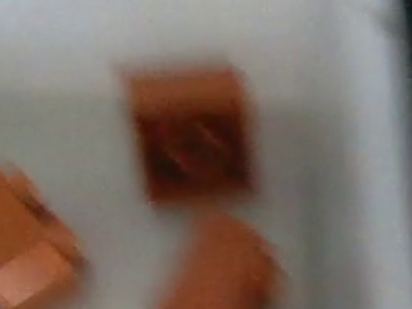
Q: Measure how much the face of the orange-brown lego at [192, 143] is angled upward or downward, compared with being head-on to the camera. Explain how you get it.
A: Normal (right, down, forward): [0.02, 0.52, -0.85]
Result: 31° downward
